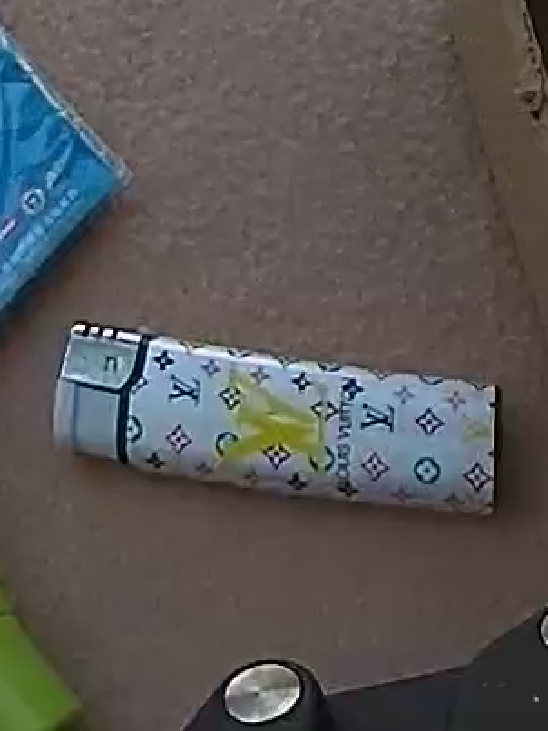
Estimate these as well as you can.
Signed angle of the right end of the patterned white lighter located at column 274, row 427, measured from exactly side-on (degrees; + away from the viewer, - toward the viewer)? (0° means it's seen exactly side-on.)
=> -10
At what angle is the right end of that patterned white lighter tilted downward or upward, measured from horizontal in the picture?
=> 9° down.
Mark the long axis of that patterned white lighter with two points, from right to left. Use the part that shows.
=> column 500, row 457 and column 53, row 384
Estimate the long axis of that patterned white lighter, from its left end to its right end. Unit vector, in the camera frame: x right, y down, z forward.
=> x=0.98, y=0.12, z=-0.18
